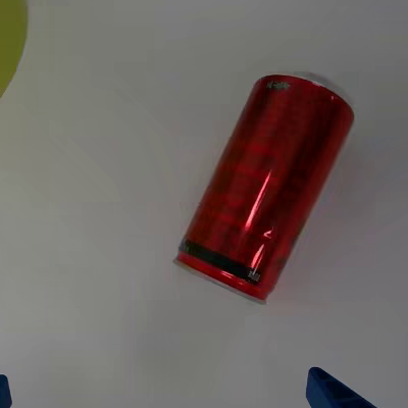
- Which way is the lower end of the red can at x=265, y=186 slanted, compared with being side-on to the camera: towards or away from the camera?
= towards
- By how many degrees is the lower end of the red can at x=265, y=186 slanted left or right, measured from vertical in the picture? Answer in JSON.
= {"direction": "left", "degrees": 24}
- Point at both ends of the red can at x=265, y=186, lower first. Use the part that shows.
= x=221, y=282 and x=315, y=75
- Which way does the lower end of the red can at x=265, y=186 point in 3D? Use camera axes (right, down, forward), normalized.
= [-0.40, 0.91, -0.13]
